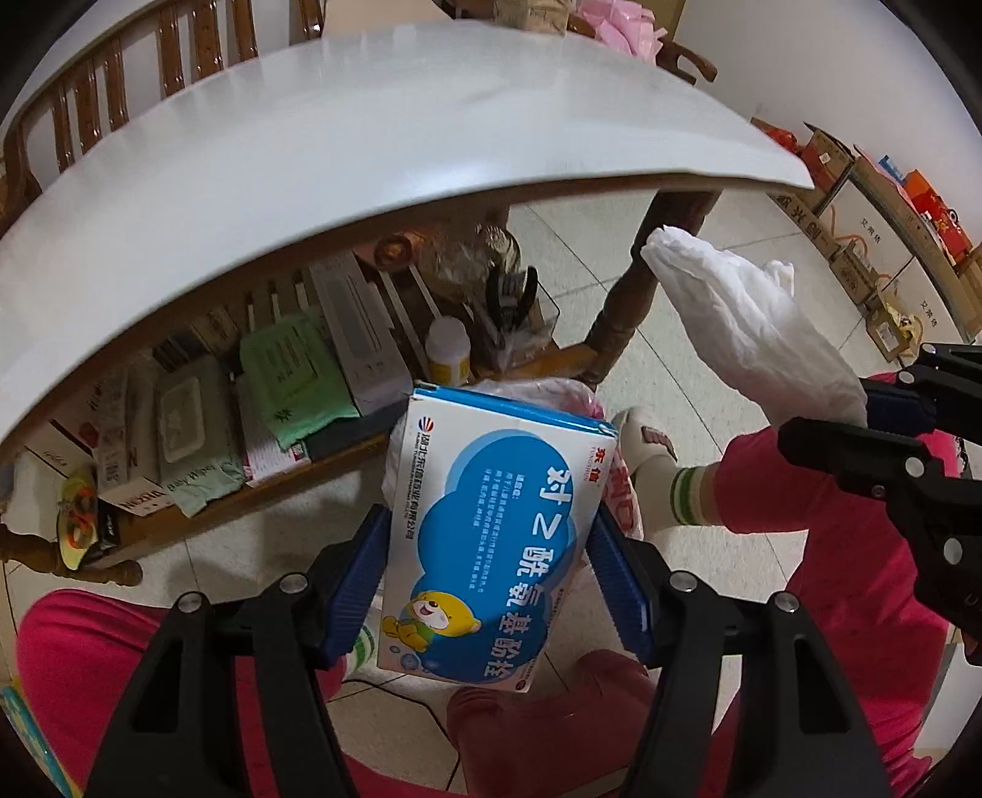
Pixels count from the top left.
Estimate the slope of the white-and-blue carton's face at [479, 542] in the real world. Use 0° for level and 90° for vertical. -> 30 deg
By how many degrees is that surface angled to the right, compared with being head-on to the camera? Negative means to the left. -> -3
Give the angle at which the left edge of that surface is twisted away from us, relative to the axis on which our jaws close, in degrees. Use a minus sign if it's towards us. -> 2
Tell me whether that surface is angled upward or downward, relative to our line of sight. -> downward
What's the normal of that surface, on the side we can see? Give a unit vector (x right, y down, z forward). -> [-0.01, 0.09, -1.00]
